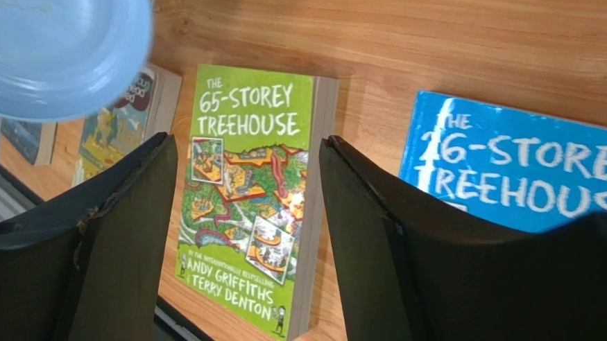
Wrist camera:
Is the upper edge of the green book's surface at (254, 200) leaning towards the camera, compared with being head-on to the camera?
yes
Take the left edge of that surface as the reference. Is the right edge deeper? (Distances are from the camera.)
no
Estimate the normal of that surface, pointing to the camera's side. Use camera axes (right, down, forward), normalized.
[-0.57, 0.10, -0.81]
